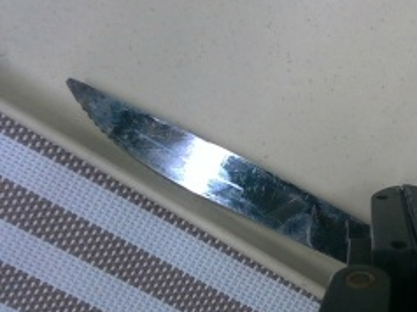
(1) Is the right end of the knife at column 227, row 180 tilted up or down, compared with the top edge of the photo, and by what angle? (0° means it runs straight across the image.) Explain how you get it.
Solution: Ends: right column 358, row 246; left column 58, row 93
Result: Down by 27°.
